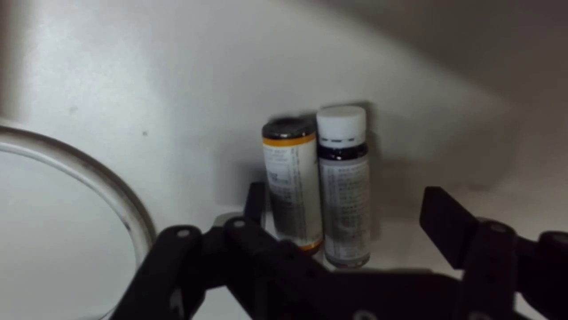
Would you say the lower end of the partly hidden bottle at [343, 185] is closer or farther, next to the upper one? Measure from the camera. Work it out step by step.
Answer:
Ends: lower [347, 267]; upper [340, 106]
Axis, upper to lower (right, down, forward): (0.10, 0.94, 0.33)
Result: Farther.
